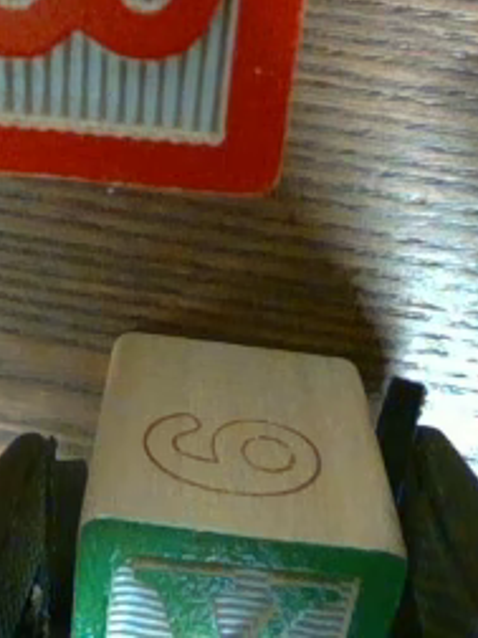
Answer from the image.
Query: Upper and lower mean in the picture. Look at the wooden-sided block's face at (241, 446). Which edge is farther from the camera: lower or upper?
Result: upper
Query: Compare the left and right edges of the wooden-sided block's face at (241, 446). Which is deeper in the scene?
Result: right
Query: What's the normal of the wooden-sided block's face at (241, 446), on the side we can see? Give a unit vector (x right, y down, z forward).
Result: [0.10, -0.84, -0.54]
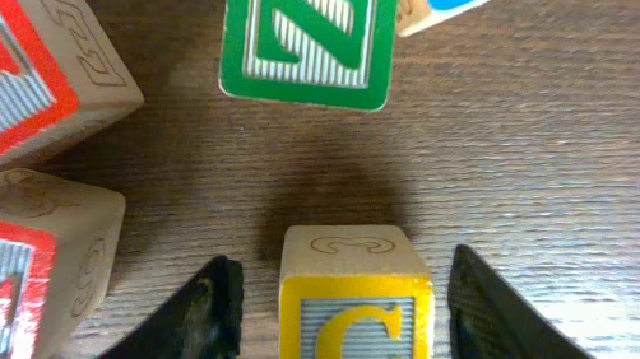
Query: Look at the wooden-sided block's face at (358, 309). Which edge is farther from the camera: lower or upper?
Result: lower
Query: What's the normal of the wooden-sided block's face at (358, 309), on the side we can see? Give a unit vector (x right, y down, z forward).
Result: [0.02, 0.22, -0.98]
